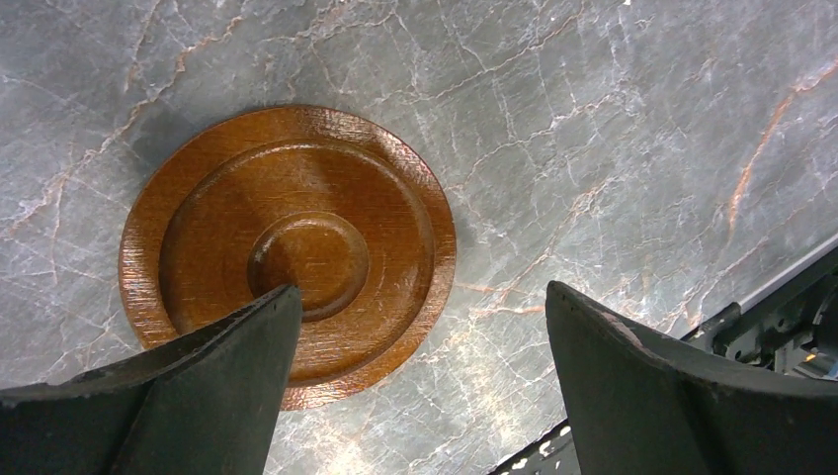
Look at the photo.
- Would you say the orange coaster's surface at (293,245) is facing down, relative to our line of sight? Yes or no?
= yes
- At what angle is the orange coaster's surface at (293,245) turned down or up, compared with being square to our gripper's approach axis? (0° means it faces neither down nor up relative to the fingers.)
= 32 deg up
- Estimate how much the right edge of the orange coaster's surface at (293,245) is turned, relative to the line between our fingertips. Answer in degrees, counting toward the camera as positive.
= -19
